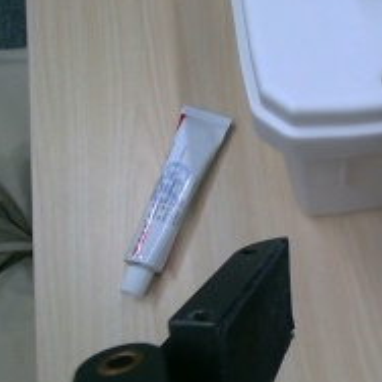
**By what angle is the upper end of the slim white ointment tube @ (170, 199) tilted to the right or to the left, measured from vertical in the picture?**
Right by 24°

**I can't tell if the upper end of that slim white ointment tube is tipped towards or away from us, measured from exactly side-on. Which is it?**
Away

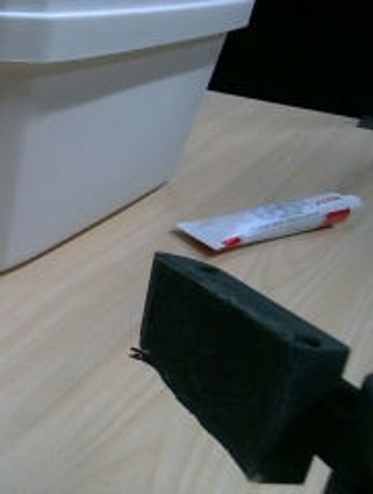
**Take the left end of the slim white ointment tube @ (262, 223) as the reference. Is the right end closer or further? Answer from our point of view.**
Further

